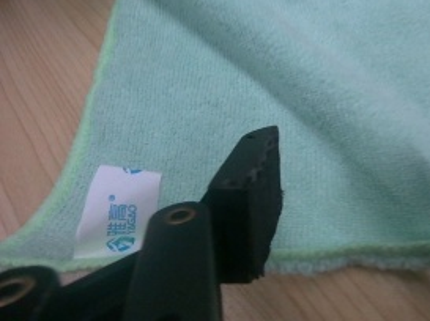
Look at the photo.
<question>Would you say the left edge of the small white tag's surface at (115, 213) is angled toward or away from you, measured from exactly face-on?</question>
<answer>away from me</answer>
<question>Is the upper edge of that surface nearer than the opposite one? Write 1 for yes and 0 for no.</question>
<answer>0</answer>
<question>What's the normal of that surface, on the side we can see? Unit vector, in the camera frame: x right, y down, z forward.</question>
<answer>(-0.37, -0.34, -0.86)</answer>
